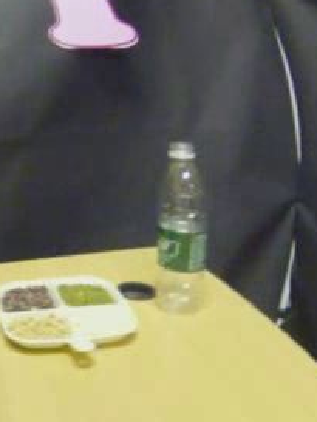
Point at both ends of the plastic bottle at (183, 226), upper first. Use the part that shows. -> (180, 141) and (177, 312)
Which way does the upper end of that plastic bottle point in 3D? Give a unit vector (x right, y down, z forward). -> [0.04, -0.99, -0.15]
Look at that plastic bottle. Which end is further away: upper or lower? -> The lower end.
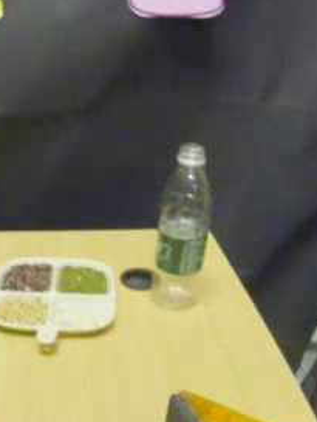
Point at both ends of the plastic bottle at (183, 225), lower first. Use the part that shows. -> (172, 308) and (191, 142)
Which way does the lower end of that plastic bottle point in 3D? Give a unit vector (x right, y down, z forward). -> [-0.07, 0.94, 0.32]
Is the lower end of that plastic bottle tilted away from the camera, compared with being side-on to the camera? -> Yes.
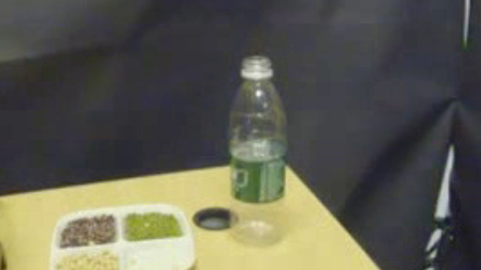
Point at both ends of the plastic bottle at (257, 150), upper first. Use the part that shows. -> (257, 56) and (253, 244)
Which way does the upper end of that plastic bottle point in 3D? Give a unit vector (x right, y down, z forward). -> [0.01, -0.97, -0.24]
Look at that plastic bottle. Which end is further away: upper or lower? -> The lower end.
